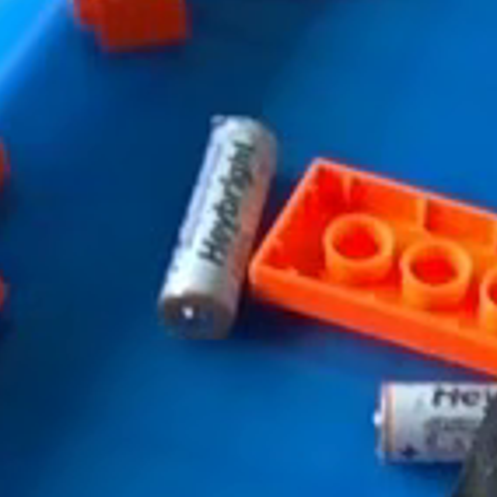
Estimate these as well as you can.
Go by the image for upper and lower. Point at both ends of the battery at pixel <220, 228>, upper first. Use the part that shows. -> <253, 119> and <187, 337>
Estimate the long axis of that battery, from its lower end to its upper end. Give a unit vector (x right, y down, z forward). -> (0.21, -0.76, 0.62)
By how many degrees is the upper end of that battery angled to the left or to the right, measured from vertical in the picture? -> to the right by 17°
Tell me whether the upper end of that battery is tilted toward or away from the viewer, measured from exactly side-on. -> away from the viewer
